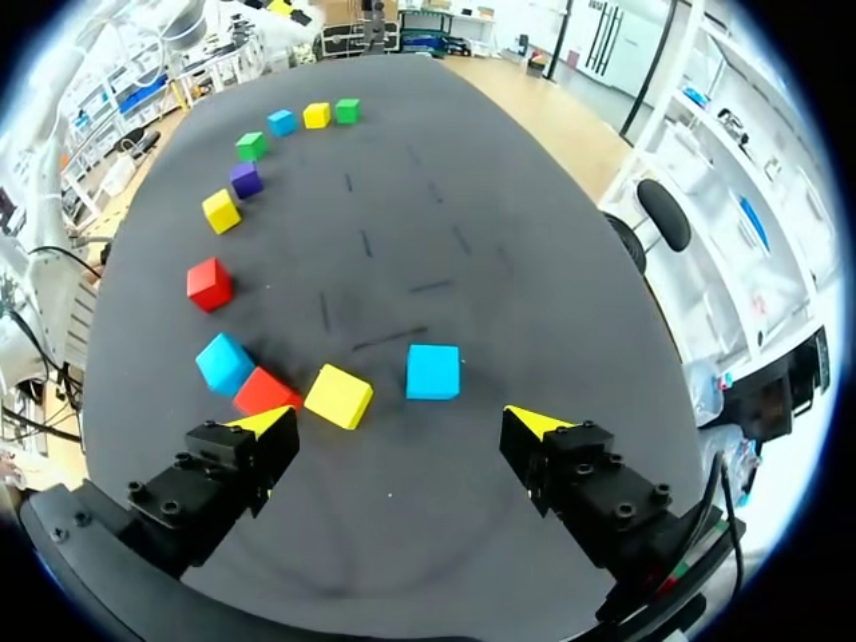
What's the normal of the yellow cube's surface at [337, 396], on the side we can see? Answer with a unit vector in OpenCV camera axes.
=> (0.11, -0.39, -0.92)
